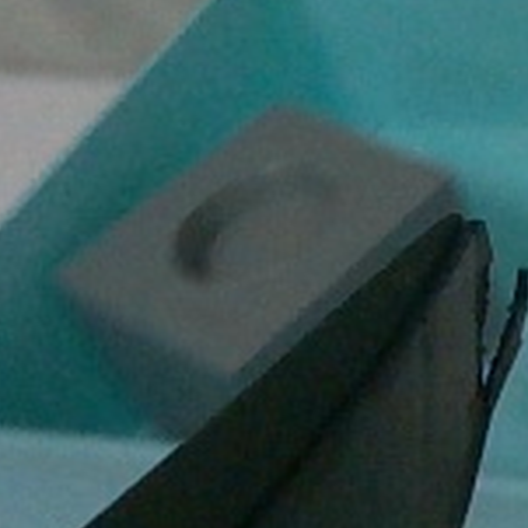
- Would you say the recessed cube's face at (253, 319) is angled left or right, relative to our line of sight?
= Left
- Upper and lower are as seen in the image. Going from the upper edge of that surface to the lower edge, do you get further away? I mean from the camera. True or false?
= False
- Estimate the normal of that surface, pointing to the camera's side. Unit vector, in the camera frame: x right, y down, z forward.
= x=-0.35, y=-0.68, z=-0.64
